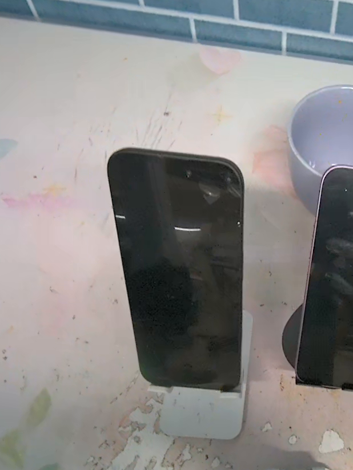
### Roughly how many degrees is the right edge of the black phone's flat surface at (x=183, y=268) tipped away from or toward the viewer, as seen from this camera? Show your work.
Normal (right, down, forward): [-0.29, 0.34, -0.90]
Result: 17 deg toward the viewer

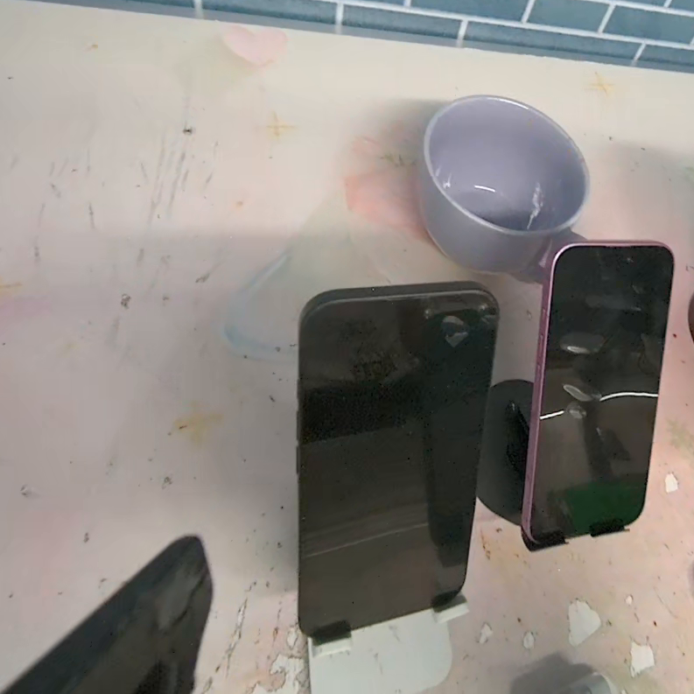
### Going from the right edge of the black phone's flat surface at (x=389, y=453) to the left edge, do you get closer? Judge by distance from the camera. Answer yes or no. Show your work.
Normal (right, down, forward): [0.15, 0.52, -0.84]
Result: Yes

